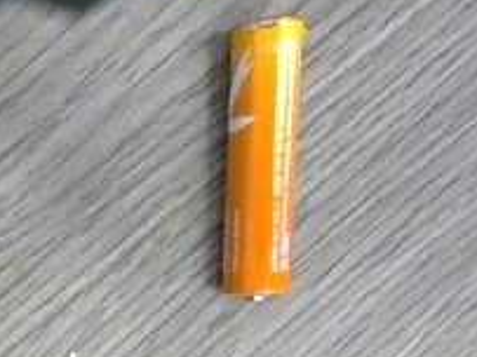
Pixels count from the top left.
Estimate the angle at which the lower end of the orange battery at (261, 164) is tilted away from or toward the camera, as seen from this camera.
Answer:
4 degrees toward the camera
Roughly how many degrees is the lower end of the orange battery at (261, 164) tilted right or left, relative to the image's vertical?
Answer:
3 degrees left
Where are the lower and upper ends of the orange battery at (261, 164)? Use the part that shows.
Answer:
(254, 297) and (268, 21)
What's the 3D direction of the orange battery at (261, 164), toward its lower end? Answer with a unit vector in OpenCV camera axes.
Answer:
(0.01, 1.00, -0.06)
